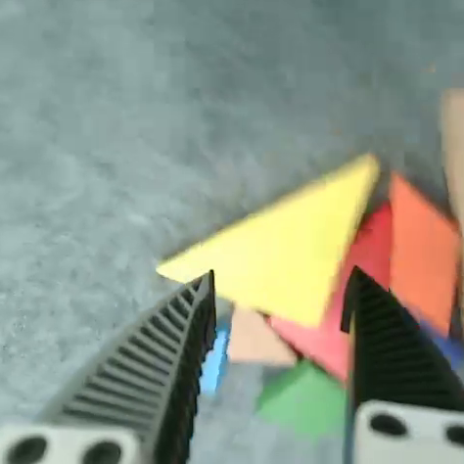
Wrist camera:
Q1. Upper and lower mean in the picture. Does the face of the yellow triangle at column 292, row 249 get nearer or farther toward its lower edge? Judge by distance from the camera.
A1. Farther.

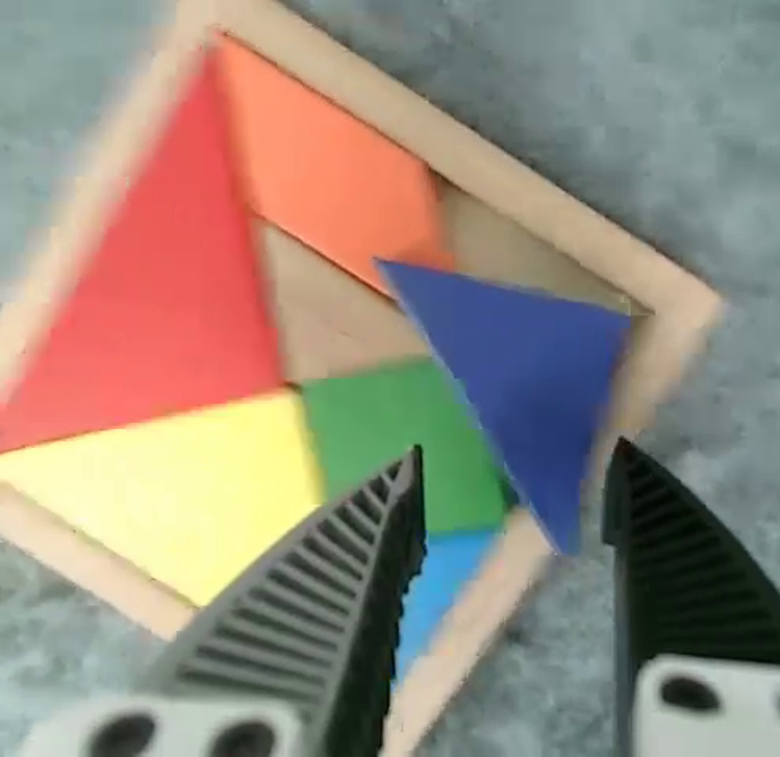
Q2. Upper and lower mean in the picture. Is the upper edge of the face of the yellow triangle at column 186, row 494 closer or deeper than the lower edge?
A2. Closer.

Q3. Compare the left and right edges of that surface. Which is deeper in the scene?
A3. Left.

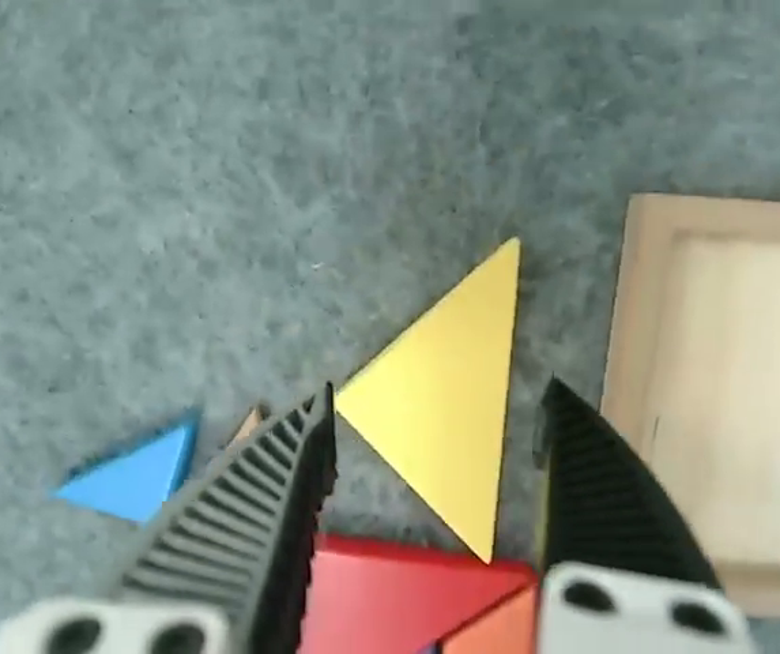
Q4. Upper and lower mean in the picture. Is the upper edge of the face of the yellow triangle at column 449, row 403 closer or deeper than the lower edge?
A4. Closer.

